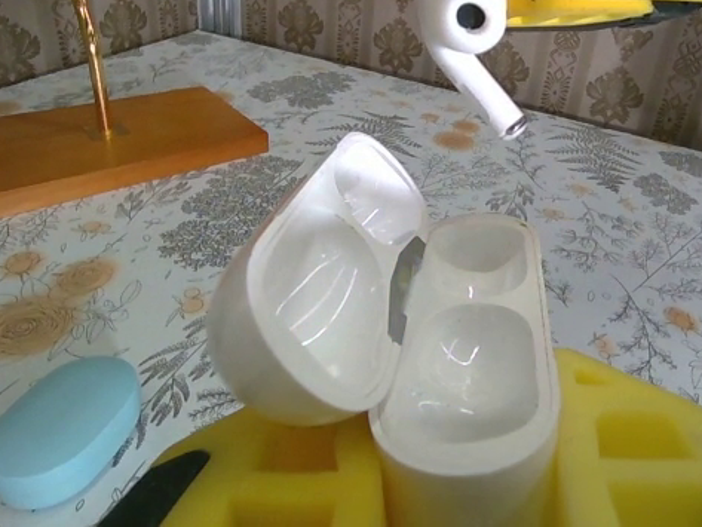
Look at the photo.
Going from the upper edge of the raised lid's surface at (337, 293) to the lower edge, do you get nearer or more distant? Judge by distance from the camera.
Nearer.

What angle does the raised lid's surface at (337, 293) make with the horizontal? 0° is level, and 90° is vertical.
38°.

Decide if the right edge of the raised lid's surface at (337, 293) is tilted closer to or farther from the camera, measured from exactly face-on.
Farther.

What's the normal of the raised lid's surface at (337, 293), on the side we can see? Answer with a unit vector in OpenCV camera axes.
[0.65, -0.54, -0.54]

